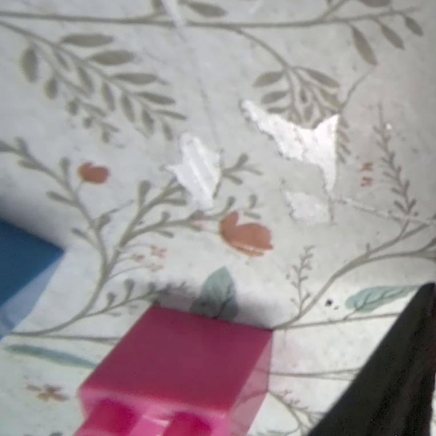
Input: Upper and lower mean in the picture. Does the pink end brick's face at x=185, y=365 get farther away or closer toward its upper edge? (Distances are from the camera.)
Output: farther away
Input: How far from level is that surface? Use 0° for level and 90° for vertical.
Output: 90 degrees
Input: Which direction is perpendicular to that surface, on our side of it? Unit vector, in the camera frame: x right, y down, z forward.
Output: [-0.07, -0.69, -0.72]
